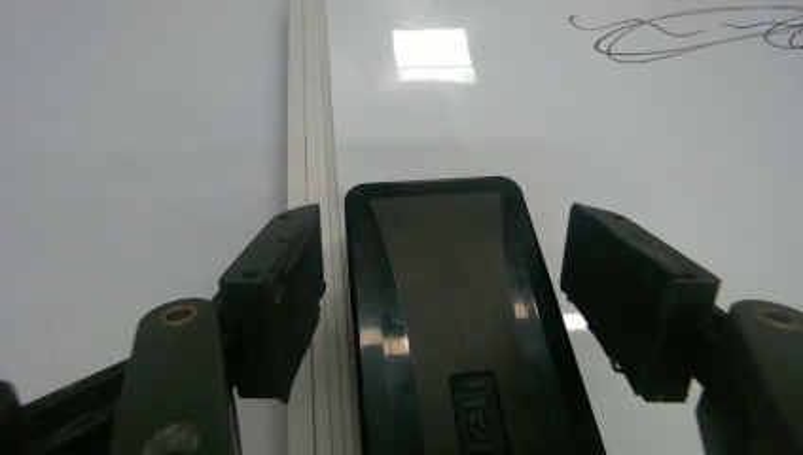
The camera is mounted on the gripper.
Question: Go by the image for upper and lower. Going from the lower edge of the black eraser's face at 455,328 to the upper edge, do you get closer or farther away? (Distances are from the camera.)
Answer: Farther away.

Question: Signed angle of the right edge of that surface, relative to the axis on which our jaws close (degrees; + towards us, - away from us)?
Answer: -3

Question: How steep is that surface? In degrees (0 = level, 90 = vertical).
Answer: 1 deg.

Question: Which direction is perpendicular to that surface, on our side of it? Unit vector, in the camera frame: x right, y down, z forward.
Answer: (0.06, -0.51, -0.86)

